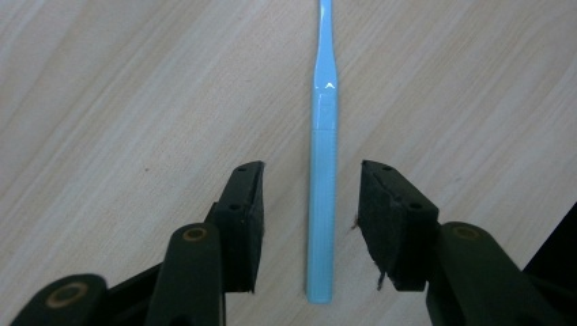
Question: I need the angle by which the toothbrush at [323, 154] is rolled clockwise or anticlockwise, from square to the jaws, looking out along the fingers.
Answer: 1° clockwise

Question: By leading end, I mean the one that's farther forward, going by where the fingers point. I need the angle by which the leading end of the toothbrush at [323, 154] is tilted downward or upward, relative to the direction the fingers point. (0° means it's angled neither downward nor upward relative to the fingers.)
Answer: 73° upward

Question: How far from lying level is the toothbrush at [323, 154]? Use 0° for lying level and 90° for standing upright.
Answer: 0°

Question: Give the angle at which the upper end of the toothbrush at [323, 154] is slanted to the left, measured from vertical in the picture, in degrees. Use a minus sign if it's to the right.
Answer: -1

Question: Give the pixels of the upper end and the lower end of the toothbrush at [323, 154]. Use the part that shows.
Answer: [326, 0] and [320, 303]

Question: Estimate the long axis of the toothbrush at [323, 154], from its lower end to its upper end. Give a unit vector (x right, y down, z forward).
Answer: [0.02, -1.00, -0.01]

